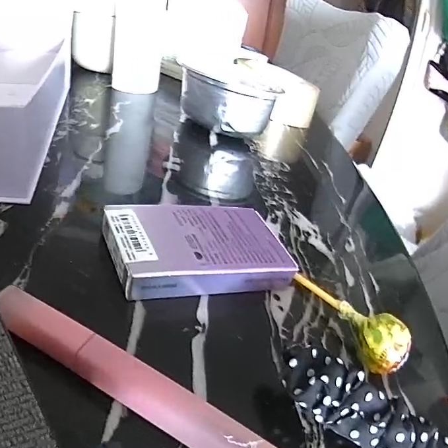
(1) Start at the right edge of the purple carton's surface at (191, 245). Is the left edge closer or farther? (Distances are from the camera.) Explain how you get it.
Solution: Normal (right, down, forward): x=0.31, y=-0.78, z=-0.54
Result: closer
